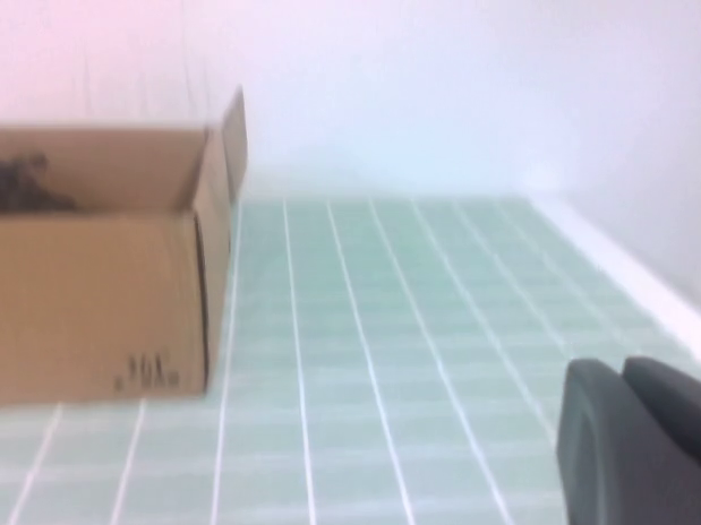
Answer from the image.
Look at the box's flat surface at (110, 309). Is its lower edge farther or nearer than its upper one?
Farther.
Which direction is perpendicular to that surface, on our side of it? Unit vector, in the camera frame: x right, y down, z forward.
x=0.14, y=0.44, z=-0.89
